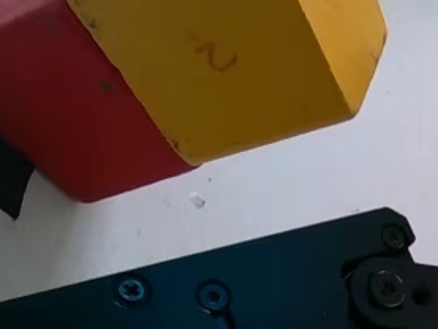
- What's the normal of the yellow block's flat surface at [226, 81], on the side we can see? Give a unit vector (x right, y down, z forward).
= [-0.28, 0.61, -0.74]
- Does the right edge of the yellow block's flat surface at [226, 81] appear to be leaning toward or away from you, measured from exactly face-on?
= toward me
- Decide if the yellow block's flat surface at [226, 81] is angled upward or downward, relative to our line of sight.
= downward
